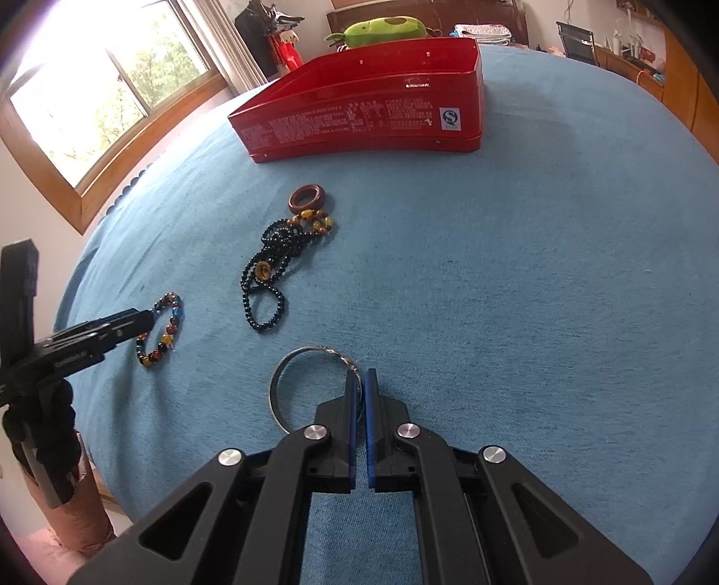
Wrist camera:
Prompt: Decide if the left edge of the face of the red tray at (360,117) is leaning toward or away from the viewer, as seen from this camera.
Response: Away

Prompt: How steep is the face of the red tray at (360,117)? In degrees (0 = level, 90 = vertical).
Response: 88 deg

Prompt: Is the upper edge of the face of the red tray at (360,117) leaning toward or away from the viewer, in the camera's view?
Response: Toward

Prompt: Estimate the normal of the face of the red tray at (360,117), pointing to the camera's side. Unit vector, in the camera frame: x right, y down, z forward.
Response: x=-0.34, y=0.83, z=-0.43

